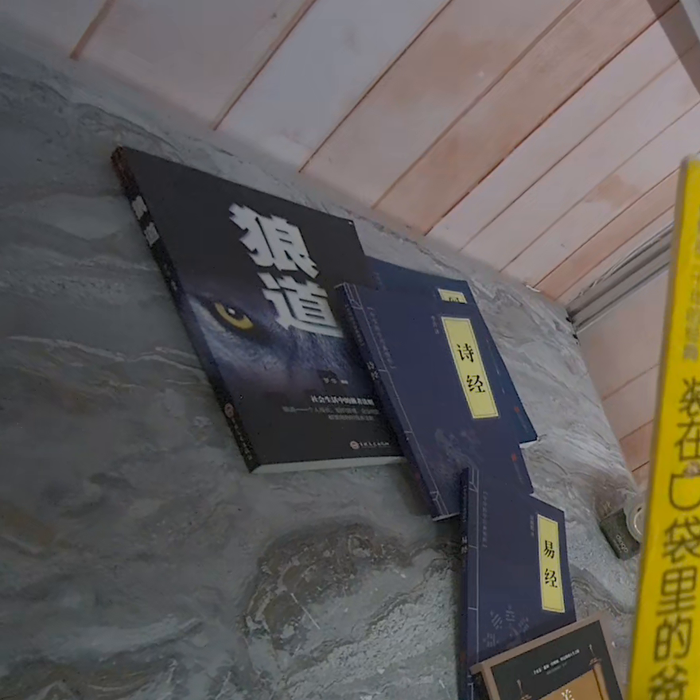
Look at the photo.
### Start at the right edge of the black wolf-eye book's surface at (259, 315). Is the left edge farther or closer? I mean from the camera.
closer

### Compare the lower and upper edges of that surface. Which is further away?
the upper edge

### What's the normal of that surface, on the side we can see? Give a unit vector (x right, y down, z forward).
x=0.55, y=-0.51, z=-0.66

